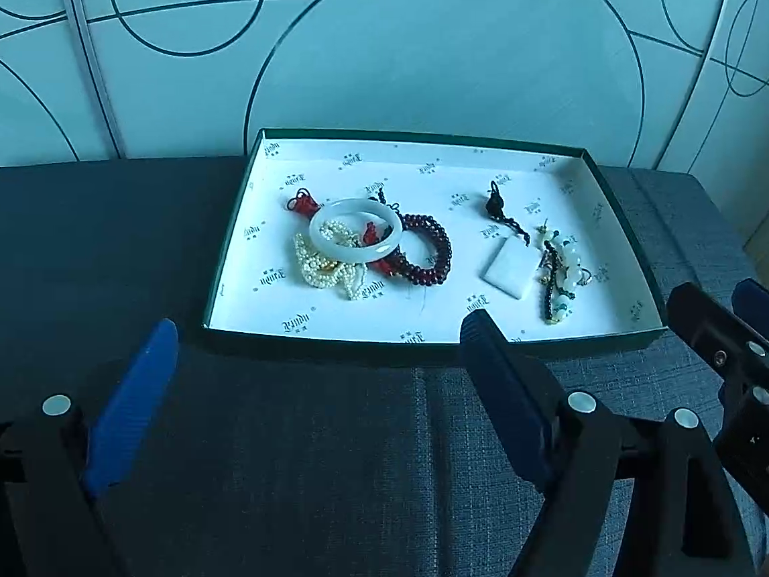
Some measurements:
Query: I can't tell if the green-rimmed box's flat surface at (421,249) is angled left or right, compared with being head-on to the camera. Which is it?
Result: right
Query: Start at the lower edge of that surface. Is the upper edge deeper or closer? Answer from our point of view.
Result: deeper
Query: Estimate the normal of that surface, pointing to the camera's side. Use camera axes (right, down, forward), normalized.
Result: x=0.12, y=-0.53, z=-0.84
